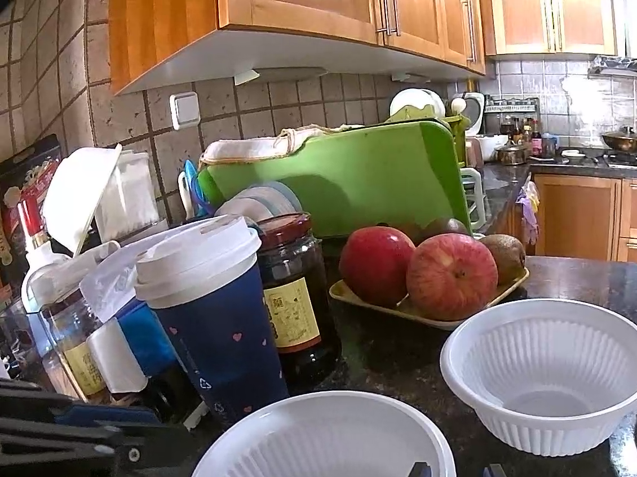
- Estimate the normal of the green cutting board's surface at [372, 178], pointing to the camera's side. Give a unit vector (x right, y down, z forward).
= (-0.38, 0.64, -0.67)
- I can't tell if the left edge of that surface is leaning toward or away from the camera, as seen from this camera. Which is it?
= Away.
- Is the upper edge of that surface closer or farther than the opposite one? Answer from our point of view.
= Closer.
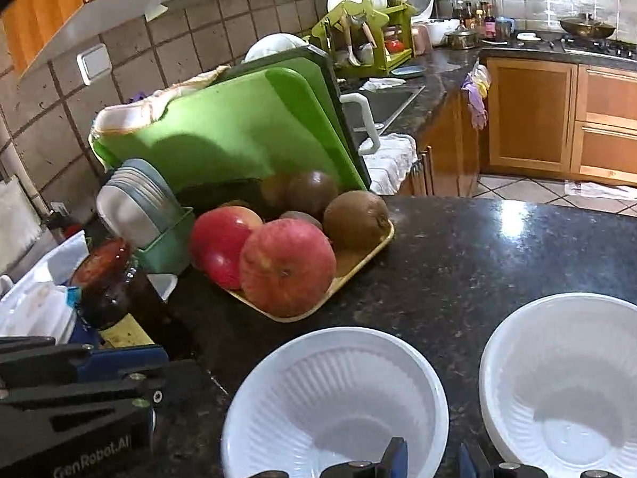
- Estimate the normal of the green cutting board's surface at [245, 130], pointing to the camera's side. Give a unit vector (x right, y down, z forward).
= (-0.26, 0.85, -0.45)
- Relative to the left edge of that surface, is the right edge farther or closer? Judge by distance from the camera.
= Closer.
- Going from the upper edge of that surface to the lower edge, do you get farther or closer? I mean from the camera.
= Farther.
